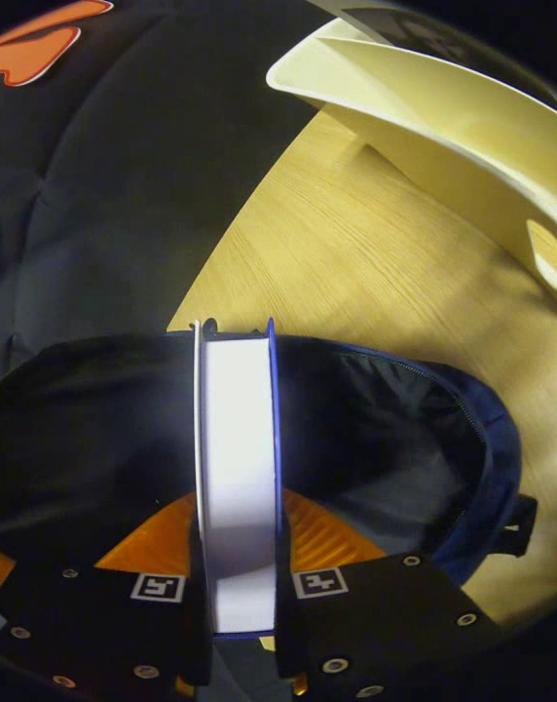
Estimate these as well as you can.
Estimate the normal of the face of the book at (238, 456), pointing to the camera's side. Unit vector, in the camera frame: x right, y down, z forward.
x=0.12, y=-0.33, z=-0.94
